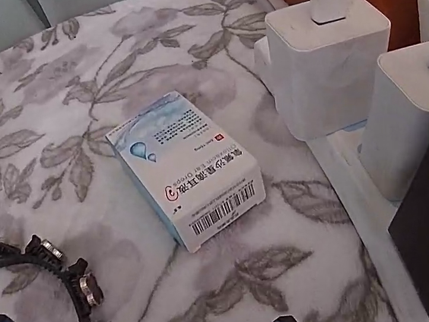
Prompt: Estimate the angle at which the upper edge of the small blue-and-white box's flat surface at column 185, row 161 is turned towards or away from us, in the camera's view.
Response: away by 40°

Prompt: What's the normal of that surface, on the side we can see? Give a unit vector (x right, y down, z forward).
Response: (-0.17, -0.62, -0.77)

